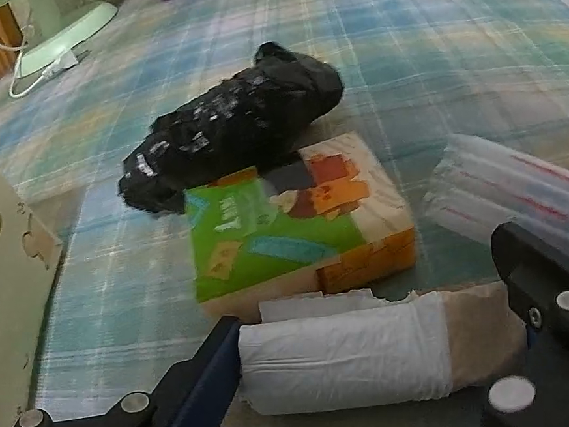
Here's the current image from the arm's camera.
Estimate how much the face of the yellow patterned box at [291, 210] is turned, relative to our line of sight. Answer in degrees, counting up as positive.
45
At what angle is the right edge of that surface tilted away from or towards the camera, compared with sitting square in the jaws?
Towards by 4°
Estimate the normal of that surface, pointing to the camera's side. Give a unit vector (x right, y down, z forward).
(-0.22, -0.68, -0.70)
